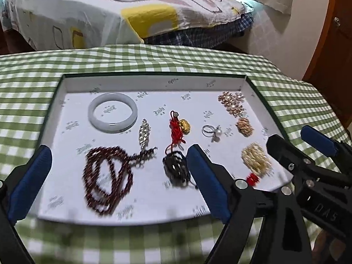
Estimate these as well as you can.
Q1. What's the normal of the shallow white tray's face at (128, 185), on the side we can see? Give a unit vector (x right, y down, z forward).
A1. x=0.22, y=-0.61, z=-0.76

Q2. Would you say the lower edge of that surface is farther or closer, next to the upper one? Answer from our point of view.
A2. closer

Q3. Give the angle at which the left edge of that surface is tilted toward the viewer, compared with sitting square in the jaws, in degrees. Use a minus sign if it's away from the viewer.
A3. -1

